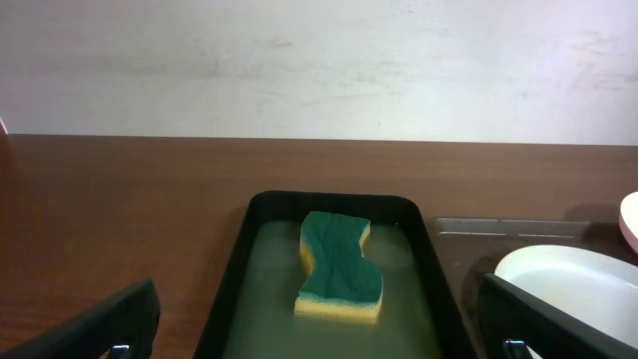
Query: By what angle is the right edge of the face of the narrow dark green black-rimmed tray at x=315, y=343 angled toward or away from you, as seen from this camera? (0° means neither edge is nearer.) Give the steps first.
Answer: Normal (right, down, forward): [0.04, -0.87, -0.50]
Result: away from me by 2 degrees
